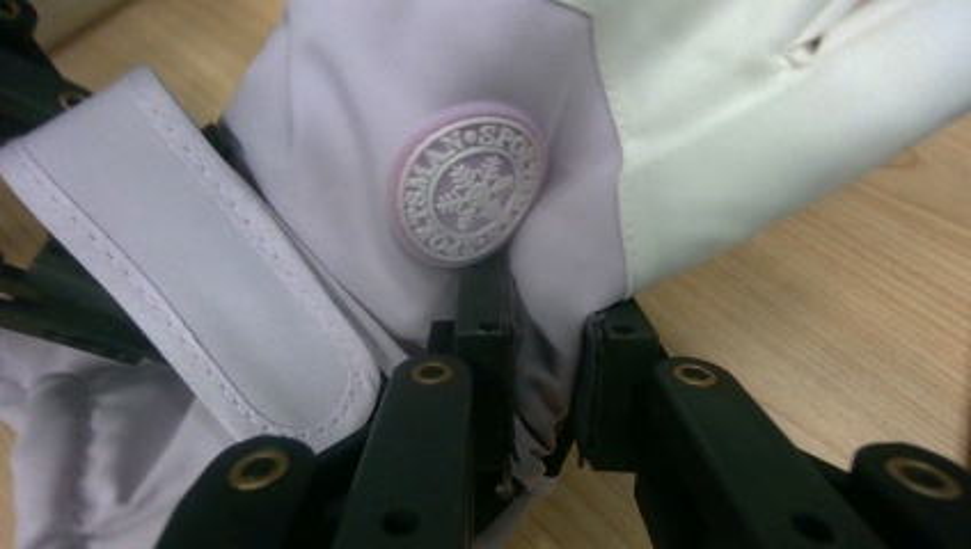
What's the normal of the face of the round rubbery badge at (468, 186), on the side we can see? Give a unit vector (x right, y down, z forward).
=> x=0.25, y=0.56, z=-0.79
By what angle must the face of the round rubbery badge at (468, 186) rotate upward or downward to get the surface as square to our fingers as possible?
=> turn it 17° up
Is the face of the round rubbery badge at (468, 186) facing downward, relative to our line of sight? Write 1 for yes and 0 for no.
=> 1
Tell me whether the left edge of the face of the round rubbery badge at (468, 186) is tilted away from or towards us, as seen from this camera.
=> towards
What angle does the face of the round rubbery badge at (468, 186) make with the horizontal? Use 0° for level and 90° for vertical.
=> 59°
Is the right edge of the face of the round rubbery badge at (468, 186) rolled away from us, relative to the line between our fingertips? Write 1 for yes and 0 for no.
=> 1
